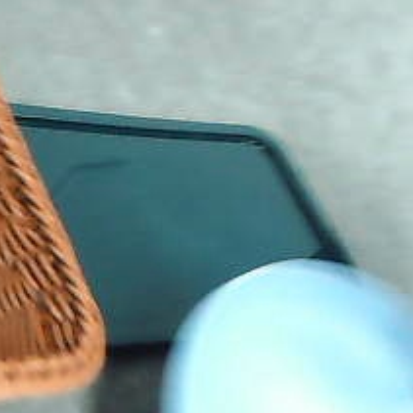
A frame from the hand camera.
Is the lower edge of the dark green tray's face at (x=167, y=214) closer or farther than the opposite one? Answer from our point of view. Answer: Closer.
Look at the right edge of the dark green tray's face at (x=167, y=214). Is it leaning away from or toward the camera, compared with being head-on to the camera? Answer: Away from the camera.
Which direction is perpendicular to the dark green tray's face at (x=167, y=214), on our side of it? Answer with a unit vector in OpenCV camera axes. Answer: [0.58, -0.62, -0.53]
